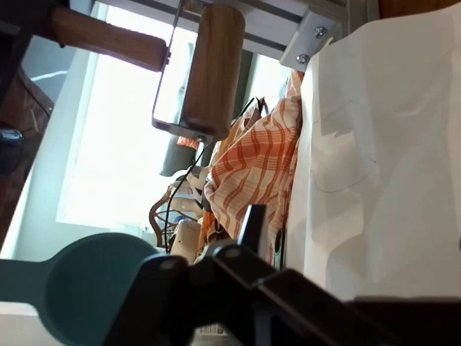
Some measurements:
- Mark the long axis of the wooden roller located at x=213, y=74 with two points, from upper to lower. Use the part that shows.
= x=223, y=3 and x=204, y=139
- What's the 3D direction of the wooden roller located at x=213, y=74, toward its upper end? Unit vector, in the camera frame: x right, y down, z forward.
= (0.10, -0.94, 0.33)
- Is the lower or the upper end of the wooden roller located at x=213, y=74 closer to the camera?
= lower
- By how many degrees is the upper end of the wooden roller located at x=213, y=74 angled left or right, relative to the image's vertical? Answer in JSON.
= {"direction": "right", "degrees": 8}
